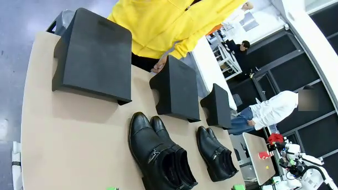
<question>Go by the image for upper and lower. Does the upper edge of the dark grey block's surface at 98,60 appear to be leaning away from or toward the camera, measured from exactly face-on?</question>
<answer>Away.</answer>
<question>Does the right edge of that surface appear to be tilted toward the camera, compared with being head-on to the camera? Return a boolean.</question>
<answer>False</answer>
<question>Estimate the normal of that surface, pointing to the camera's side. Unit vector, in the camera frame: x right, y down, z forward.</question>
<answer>(0.78, -0.26, -0.57)</answer>
